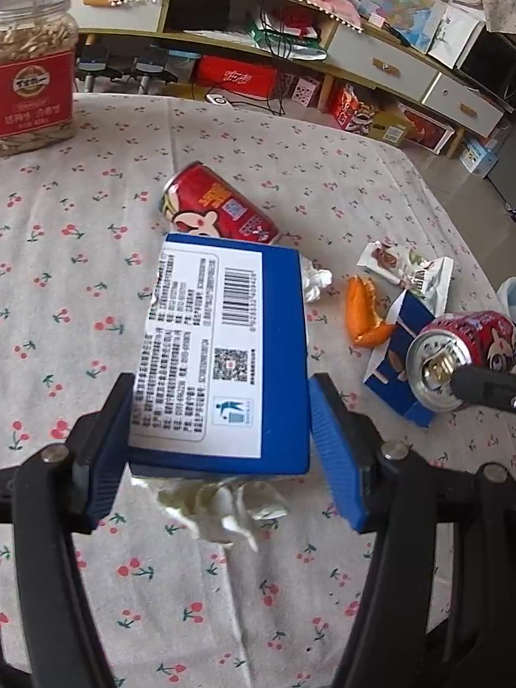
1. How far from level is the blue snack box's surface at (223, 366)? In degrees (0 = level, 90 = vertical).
9 degrees.
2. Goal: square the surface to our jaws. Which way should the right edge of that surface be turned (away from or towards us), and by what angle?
Turn it 5 degrees towards us.
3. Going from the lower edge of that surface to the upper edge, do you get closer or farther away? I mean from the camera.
Farther away.
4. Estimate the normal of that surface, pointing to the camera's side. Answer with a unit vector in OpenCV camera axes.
x=0.19, y=-0.43, z=-0.88
